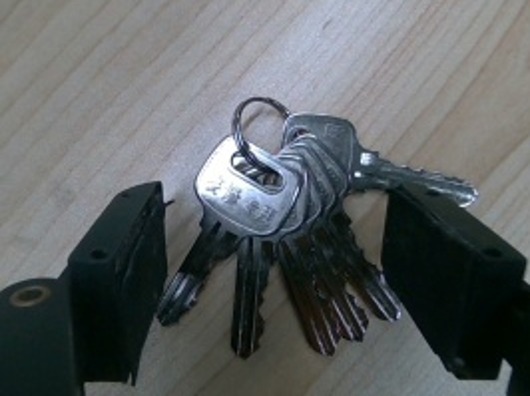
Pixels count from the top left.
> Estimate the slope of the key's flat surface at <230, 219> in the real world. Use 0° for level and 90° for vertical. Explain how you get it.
Normal (right, down, forward): [-0.04, -0.12, -0.99]
Up: [0.04, -0.09, -0.99]
Result: 5 degrees
